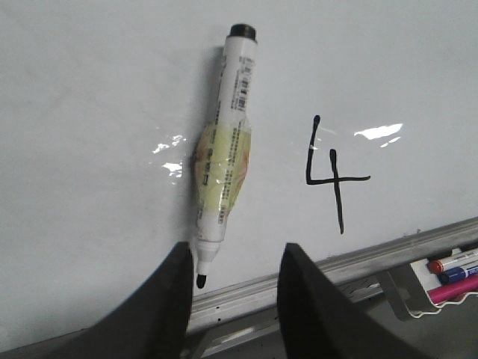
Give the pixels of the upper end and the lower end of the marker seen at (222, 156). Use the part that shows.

(244, 24) and (200, 287)

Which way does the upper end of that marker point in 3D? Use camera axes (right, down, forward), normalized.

x=0.17, y=-0.98, z=-0.12

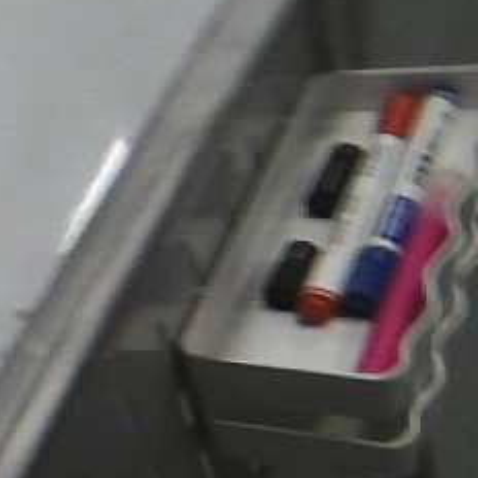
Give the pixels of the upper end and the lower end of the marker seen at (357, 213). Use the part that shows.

(410, 95) and (307, 323)

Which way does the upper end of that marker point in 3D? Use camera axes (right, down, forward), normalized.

x=0.31, y=-0.67, z=0.68

